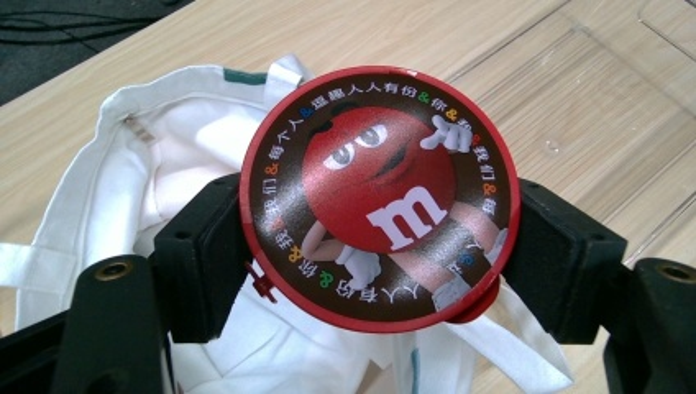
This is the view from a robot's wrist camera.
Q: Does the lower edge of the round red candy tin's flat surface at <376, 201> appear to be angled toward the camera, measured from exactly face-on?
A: yes
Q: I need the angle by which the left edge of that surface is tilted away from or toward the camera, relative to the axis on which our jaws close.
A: 1° toward the camera
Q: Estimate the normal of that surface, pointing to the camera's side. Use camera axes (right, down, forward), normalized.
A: [0.01, -0.20, -0.98]
